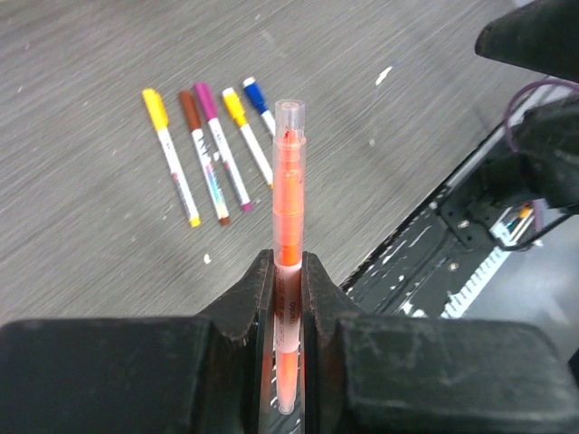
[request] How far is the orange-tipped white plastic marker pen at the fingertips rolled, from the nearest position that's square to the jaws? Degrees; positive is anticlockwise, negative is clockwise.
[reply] 0
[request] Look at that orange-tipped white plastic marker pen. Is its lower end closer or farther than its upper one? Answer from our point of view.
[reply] farther
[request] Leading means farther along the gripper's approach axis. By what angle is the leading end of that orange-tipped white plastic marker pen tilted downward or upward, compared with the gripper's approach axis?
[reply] 71° up
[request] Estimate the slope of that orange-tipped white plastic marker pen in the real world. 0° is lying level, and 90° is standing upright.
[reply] 37°
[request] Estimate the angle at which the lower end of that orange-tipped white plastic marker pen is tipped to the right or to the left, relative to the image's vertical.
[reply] 1° left
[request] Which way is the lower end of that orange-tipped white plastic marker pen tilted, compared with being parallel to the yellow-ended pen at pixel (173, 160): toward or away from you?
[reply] away
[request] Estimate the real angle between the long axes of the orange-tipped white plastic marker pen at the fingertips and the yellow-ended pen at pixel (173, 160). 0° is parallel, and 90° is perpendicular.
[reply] 38°
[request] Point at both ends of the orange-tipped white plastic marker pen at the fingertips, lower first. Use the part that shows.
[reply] (286, 413) and (288, 100)
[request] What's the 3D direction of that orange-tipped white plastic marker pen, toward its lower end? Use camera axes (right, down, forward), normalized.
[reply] (-0.01, 0.85, 0.52)
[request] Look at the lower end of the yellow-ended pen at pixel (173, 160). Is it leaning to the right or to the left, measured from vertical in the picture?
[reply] right
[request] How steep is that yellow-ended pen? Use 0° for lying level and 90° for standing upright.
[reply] 0°
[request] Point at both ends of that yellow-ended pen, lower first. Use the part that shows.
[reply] (196, 226) and (148, 88)
